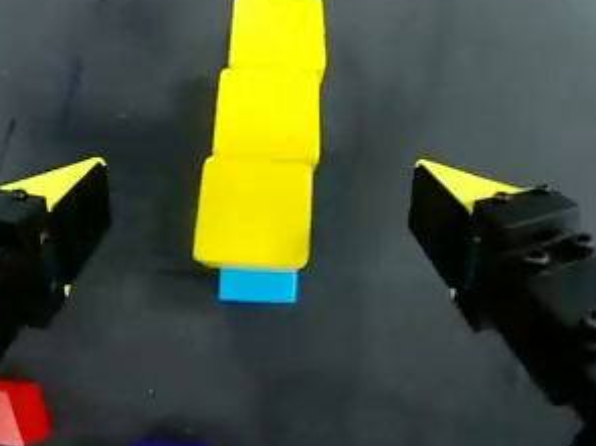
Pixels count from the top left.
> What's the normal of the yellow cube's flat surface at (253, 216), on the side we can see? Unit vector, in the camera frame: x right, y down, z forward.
(0.12, -0.17, -0.98)
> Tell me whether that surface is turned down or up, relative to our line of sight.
Up.
